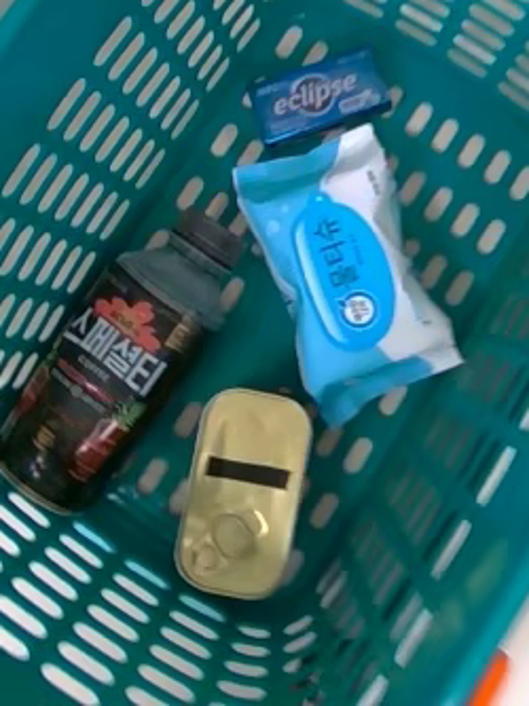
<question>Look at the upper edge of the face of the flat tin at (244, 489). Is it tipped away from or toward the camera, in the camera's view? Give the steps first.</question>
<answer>Normal (right, down, forward): x=-0.07, y=0.07, z=-1.00
Result: Toward the camera</answer>
